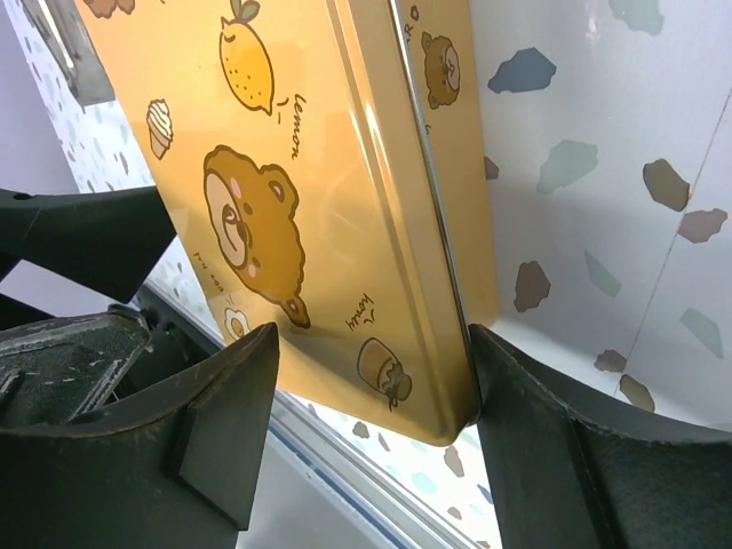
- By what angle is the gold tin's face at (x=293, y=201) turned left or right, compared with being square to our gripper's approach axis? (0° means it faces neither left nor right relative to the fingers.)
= left by 40 degrees
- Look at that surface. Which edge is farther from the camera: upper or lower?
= lower
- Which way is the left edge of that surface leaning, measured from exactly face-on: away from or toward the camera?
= away
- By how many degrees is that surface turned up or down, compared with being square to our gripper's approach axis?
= up by 16 degrees
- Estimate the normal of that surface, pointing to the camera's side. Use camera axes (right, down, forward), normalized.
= x=-0.64, y=0.43, z=-0.64
